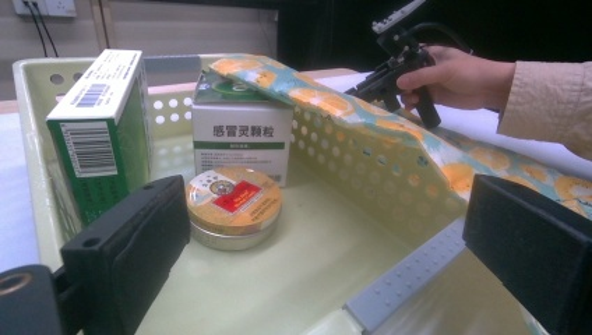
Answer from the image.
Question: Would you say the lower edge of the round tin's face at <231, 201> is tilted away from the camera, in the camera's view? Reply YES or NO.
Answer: NO

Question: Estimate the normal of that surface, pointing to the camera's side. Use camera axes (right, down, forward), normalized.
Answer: [0.15, -0.79, -0.59]

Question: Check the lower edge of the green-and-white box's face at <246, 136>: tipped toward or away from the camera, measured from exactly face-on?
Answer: away

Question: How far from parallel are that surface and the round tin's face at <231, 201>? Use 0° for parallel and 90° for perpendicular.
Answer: 84°

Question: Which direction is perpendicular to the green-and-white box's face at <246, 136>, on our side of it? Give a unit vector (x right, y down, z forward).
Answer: [0.19, 0.53, -0.83]

